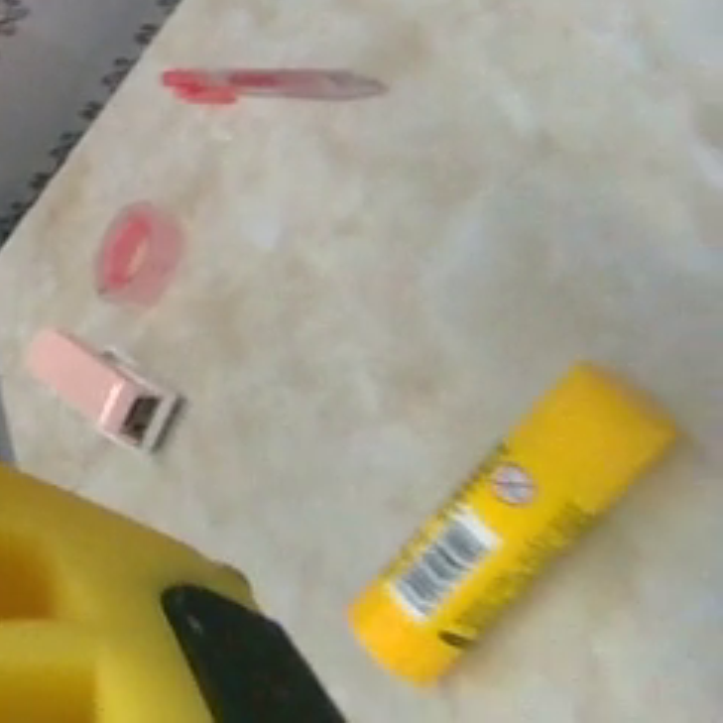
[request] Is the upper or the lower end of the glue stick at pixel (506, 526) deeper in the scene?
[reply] Lower
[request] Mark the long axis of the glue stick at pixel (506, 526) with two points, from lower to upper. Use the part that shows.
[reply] (378, 658) and (637, 391)
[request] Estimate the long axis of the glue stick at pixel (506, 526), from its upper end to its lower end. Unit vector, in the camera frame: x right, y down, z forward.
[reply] x=-0.61, y=0.75, z=0.26
